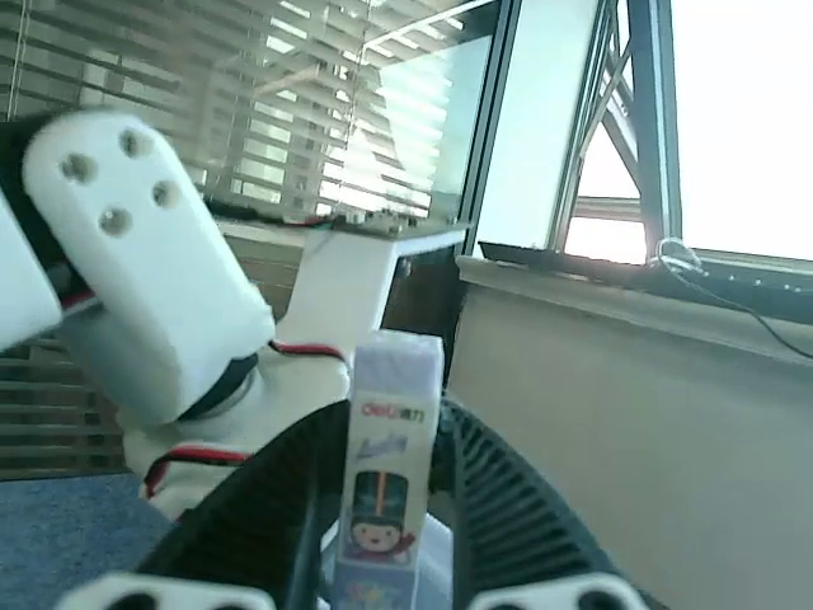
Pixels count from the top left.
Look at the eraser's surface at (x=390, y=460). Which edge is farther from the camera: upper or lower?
lower

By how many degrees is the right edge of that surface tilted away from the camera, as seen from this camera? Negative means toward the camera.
-3

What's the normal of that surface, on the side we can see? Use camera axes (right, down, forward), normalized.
[-0.03, 0.09, -1.00]

